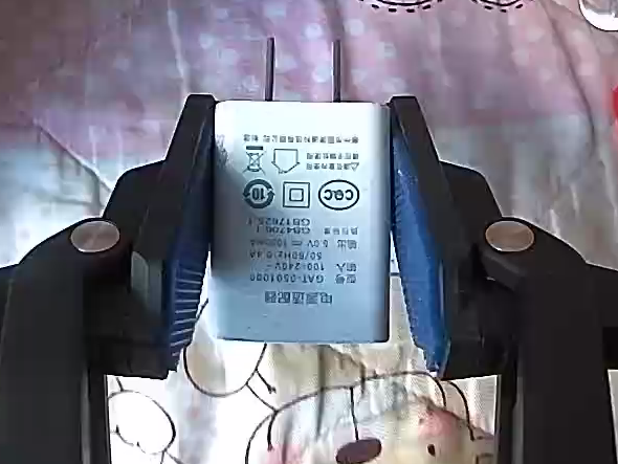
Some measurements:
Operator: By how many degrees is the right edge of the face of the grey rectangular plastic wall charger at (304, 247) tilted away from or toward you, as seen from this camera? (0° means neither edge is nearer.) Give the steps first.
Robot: Normal (right, down, forward): x=-0.04, y=0.23, z=-0.97
Result: 3 degrees toward
